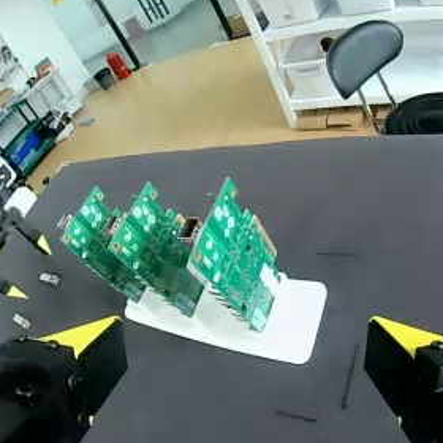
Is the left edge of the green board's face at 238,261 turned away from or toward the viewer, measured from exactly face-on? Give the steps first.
Normal (right, down, forward): [0.83, 0.02, -0.56]
Result: Toward the viewer

